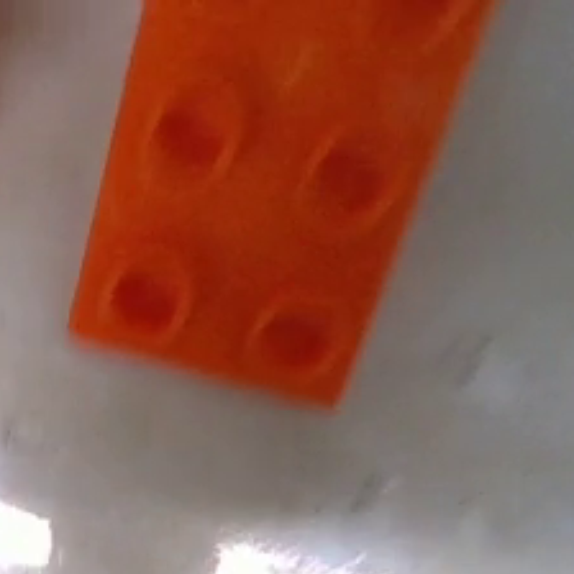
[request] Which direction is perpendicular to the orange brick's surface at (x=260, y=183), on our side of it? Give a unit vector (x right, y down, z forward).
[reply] x=0.05, y=0.18, z=-0.98
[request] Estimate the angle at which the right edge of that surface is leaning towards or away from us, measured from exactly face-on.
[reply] 1 degree away.
